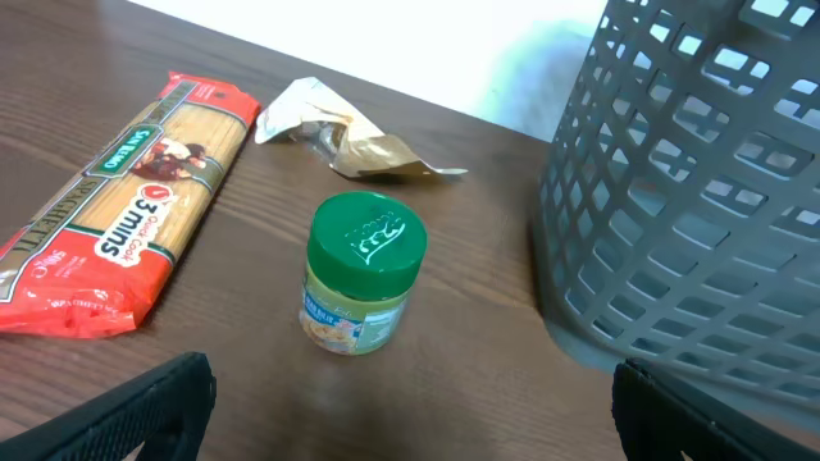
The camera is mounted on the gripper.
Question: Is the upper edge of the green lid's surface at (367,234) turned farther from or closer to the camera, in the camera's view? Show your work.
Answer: Normal (right, down, forward): x=0.31, y=-0.70, z=-0.64
Result: Farther

